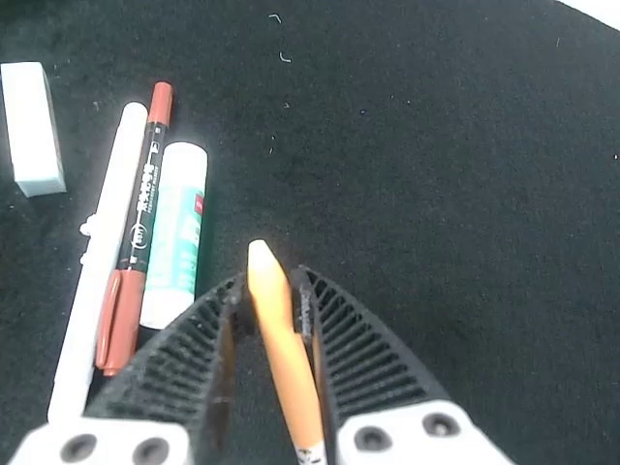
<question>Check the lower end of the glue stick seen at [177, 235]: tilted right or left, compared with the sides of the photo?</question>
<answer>left</answer>
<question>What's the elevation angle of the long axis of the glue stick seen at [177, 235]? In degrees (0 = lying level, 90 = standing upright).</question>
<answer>1 deg</answer>
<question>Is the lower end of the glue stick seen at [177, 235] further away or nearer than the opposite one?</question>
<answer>nearer</answer>
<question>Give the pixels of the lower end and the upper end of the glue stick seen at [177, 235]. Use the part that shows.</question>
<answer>[162, 330] and [191, 143]</answer>
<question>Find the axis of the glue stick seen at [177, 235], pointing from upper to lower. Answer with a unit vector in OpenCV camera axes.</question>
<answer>[-0.01, 0.91, -0.42]</answer>
